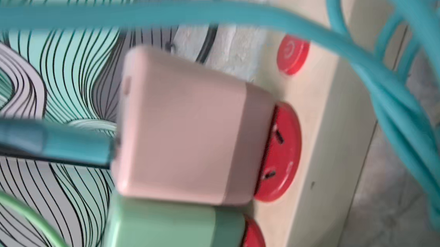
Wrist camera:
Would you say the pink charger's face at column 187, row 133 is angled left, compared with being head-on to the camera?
No.

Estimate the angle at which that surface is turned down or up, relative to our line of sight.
Down by 7 deg.

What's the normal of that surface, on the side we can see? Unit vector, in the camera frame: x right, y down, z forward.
[0.30, 0.08, -0.95]

